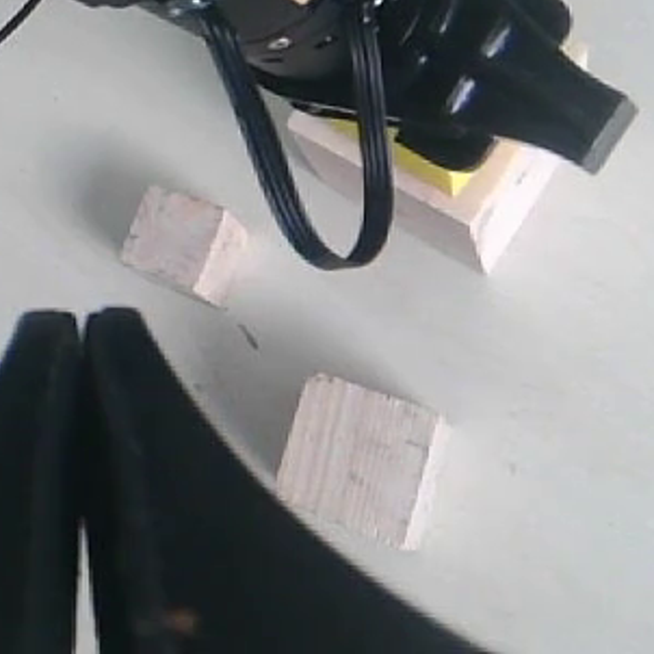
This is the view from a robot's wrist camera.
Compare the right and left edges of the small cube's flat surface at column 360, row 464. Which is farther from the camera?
the left edge
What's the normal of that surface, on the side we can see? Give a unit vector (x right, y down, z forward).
(-0.18, -0.19, -0.97)
